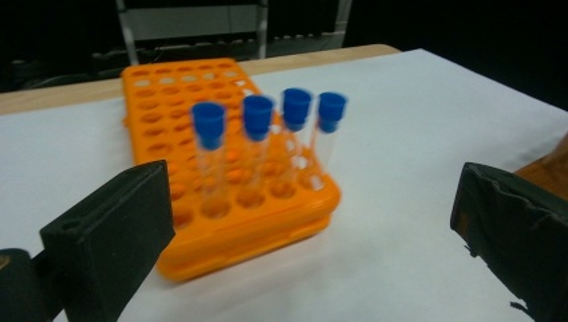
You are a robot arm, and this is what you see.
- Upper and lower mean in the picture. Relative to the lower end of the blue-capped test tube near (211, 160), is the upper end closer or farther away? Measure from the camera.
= closer
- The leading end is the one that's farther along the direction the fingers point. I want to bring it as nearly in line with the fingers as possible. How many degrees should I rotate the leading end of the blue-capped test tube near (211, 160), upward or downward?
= turn it up by 61°
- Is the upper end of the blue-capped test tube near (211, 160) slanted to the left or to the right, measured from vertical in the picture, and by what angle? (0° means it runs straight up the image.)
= left by 3°
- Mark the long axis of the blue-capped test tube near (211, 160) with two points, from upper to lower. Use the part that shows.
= (208, 102) and (215, 217)
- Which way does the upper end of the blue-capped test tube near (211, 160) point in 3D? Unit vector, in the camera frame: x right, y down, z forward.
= (0.14, -0.69, -0.72)
